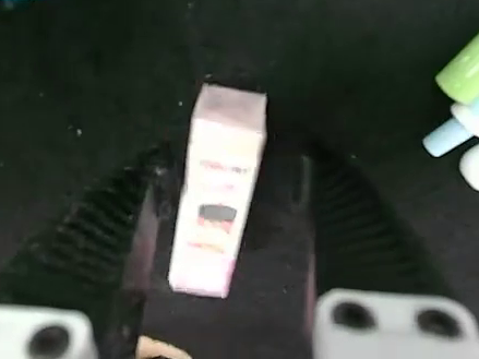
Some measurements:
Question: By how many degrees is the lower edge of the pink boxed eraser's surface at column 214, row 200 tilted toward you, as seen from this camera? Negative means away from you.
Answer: -47

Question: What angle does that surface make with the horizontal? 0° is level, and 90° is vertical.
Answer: 3°.

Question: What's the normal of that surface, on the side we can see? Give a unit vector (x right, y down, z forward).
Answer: [-0.08, 0.70, -0.71]

